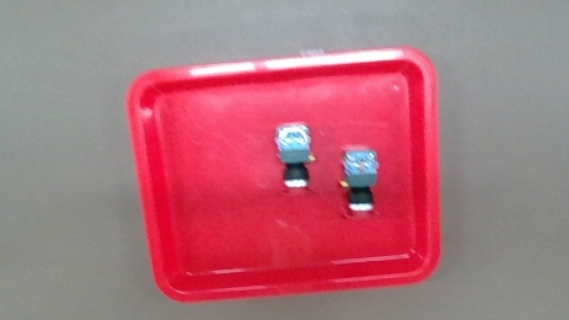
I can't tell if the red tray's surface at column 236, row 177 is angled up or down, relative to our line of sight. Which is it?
Down

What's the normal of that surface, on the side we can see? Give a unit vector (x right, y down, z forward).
(0.00, 0.11, -0.99)

